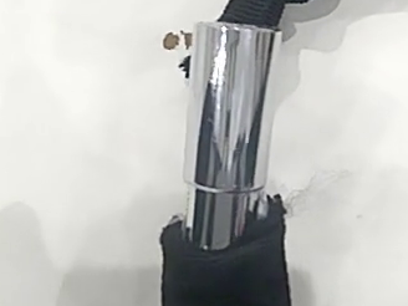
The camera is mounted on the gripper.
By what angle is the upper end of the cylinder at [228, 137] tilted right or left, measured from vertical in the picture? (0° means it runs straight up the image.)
3 deg right
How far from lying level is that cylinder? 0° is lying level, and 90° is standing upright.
29 deg
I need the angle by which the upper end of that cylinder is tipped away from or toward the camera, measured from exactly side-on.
12 deg toward
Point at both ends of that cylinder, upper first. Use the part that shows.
[233, 24] and [222, 250]
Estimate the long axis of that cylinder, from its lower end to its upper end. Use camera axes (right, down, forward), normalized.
[0.04, -0.97, -0.22]
